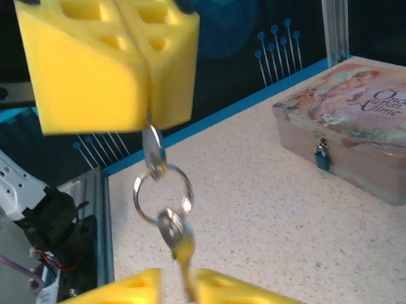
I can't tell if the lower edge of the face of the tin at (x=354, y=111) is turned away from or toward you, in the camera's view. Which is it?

Toward

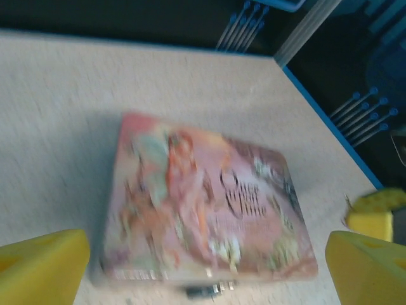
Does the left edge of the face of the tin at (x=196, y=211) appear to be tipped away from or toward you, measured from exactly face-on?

Toward

